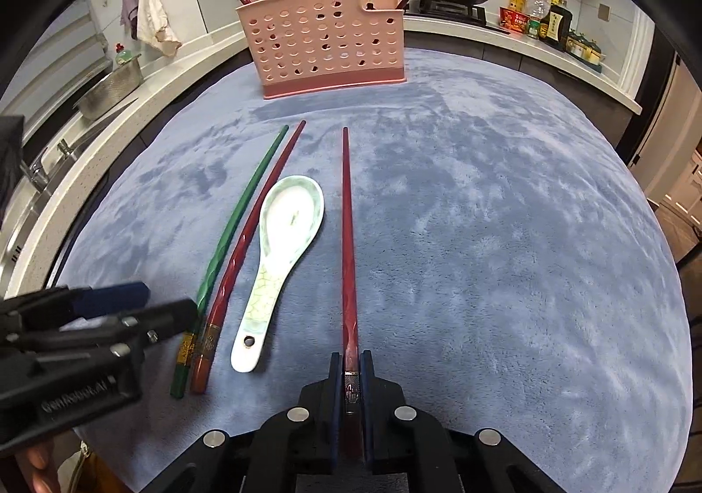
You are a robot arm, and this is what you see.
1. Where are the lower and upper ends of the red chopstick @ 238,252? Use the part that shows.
195,393 and 304,120
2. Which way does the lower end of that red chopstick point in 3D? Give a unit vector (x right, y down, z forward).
[-0.16, 0.82, -0.55]
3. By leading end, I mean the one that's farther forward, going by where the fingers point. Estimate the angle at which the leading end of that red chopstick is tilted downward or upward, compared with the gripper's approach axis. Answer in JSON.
{"direction": "up", "degrees": 52}
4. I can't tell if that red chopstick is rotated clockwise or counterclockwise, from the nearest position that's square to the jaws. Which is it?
CW.
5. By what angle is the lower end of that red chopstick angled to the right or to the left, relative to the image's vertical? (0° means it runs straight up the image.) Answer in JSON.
{"direction": "left", "degrees": 22}
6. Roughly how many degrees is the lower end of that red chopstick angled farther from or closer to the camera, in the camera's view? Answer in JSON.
{"direction": "closer", "degrees": 34}
